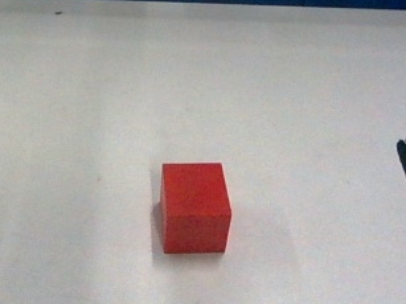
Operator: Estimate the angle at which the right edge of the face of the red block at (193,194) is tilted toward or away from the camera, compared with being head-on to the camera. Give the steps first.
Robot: Normal (right, down, forward): (0.06, -0.71, -0.71)
Result: 4 degrees away
